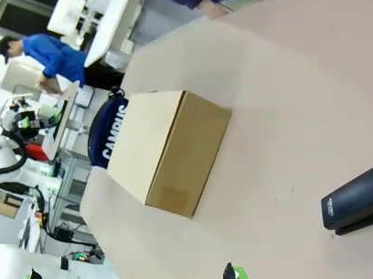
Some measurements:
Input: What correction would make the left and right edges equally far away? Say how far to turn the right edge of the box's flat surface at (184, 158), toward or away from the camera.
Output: turn it 27 deg toward the camera
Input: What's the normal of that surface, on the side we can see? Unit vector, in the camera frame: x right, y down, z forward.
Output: [0.46, 0.10, -0.88]
